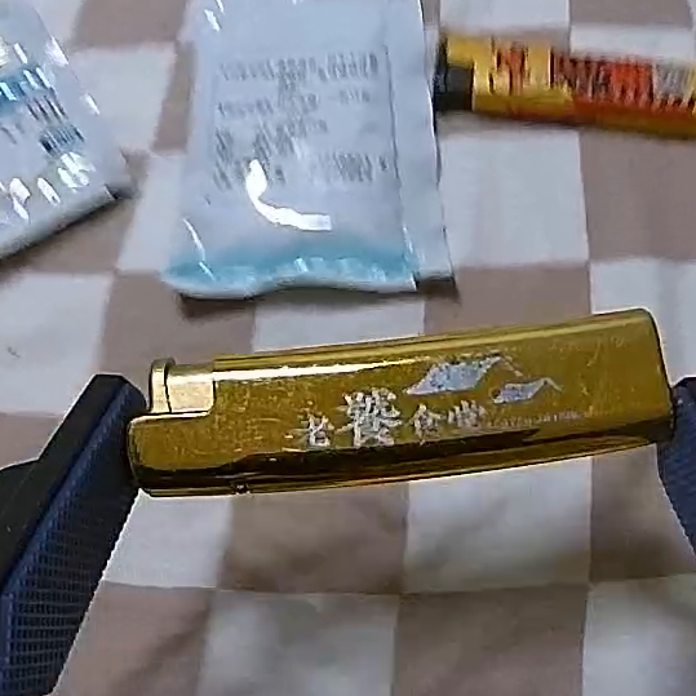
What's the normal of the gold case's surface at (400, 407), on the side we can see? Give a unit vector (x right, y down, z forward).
x=-0.07, y=-0.20, z=-0.98
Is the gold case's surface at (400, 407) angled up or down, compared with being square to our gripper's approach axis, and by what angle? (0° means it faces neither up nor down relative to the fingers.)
39 deg up
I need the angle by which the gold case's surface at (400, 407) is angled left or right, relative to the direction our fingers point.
0 deg
